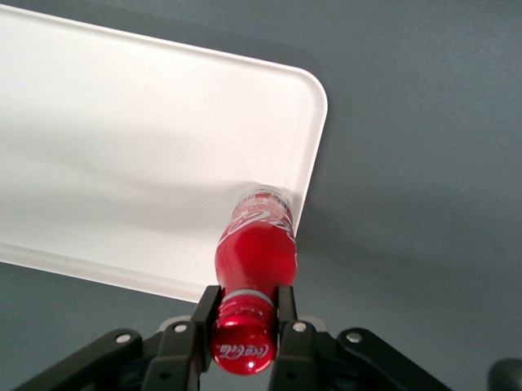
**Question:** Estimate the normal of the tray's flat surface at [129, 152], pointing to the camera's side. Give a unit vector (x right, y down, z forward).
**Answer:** (-0.06, 0.31, -0.95)

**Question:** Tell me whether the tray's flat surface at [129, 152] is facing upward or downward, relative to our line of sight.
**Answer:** downward

